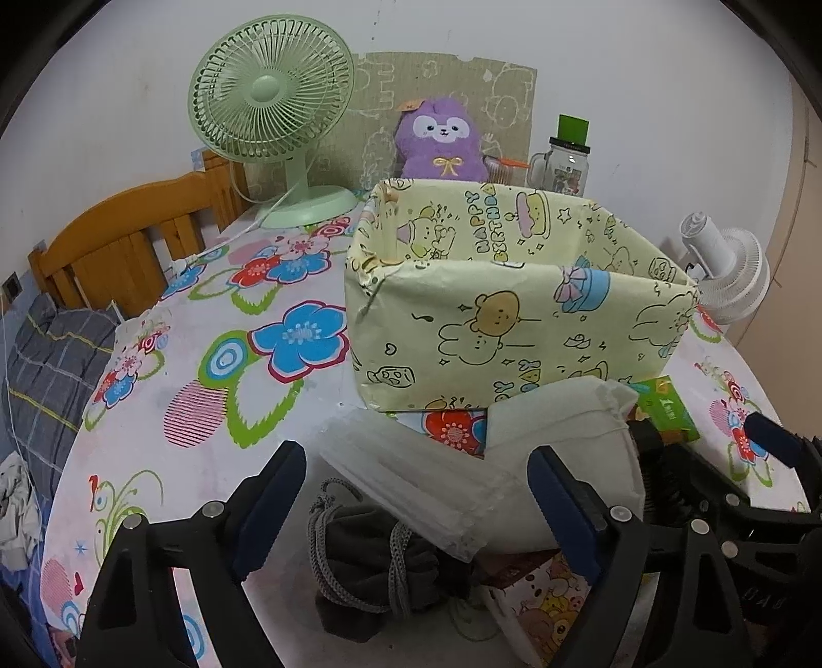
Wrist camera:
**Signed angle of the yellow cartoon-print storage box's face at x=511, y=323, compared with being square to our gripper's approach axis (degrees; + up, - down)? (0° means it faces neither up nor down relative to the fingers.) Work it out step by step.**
Normal (right, down, forward): (0.07, 0.67, -0.73)
Fingers: (0.00, -0.19, 0.98)
Result: -32

